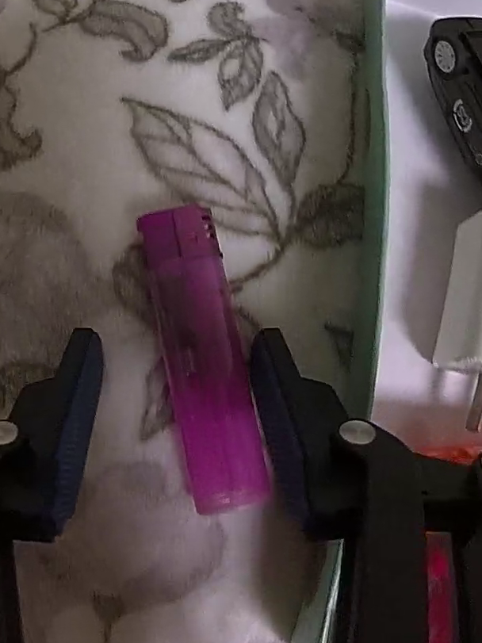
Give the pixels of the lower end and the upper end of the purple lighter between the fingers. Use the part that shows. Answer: <236, 510> and <171, 207>
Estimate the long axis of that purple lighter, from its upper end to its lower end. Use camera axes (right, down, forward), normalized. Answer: (0.23, 0.97, -0.04)
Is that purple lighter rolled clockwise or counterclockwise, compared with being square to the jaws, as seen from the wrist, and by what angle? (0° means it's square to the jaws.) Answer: 14° counterclockwise
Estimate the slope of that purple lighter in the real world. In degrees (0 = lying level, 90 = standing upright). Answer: 2°
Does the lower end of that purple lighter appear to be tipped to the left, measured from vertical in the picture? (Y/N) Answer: N
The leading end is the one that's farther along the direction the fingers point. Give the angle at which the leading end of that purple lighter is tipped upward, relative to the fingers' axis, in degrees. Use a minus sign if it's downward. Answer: 59
